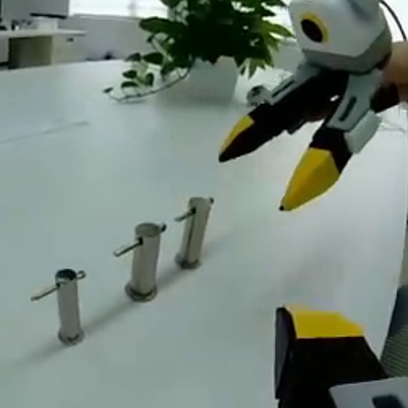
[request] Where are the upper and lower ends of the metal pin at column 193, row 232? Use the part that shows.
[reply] column 201, row 196 and column 186, row 268
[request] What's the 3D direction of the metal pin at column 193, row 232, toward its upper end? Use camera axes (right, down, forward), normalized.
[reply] [0.17, -0.89, -0.43]
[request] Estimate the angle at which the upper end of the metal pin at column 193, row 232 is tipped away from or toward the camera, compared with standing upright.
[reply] 5° away from the camera
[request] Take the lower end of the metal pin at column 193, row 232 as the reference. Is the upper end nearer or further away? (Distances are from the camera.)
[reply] nearer
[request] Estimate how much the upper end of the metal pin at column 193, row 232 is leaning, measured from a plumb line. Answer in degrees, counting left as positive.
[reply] 1
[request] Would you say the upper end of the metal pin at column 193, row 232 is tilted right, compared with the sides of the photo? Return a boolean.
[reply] true
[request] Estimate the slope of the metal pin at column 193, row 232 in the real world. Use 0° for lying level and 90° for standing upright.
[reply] 85°
